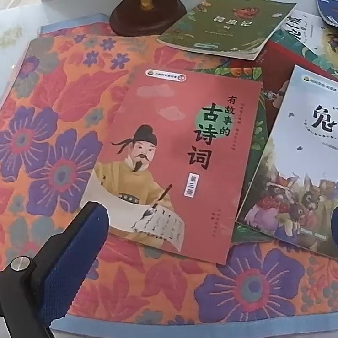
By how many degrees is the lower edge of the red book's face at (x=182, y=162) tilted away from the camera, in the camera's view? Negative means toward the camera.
-21
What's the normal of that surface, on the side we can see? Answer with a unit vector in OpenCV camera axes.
[-0.15, -0.34, -0.93]
